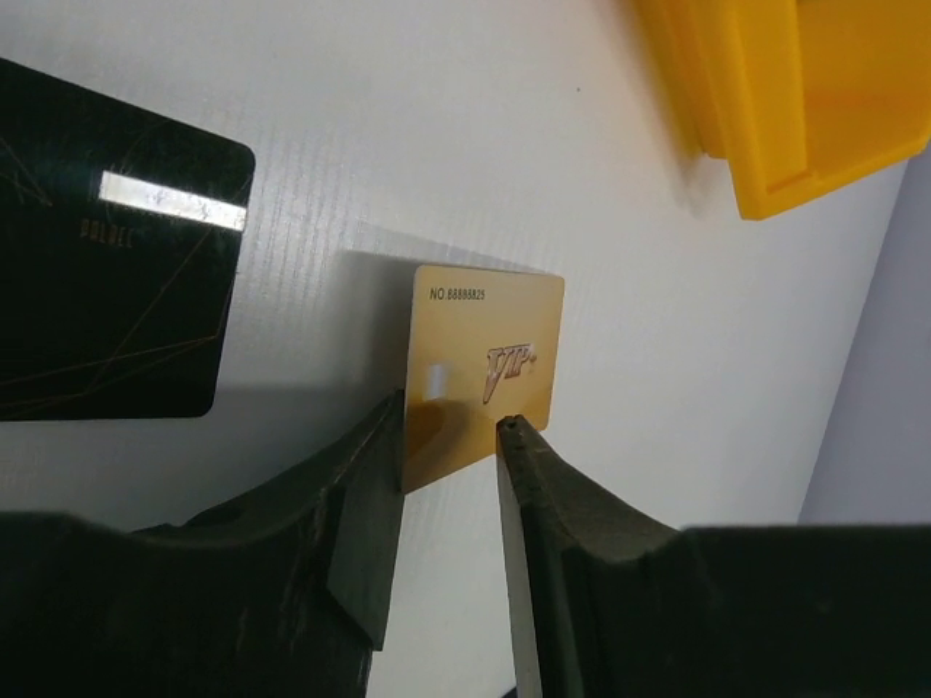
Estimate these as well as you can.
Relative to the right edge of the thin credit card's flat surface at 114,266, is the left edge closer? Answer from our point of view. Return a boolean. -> True
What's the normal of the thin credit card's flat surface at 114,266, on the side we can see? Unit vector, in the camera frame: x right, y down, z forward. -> x=0.72, y=0.23, z=-0.65
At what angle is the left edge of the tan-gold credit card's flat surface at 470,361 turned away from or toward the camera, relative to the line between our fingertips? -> Toward the camera by 51 deg.
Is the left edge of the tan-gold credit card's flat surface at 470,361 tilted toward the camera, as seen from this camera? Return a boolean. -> True
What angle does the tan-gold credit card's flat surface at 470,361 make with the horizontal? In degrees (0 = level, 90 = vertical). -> 4 deg.
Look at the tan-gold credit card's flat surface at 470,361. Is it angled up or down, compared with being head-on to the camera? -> Down.
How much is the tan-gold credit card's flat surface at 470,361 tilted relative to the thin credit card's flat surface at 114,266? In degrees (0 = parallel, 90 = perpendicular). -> 5 deg.
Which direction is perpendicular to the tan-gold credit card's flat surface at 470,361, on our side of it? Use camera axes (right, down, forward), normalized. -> x=0.77, y=0.21, z=-0.60
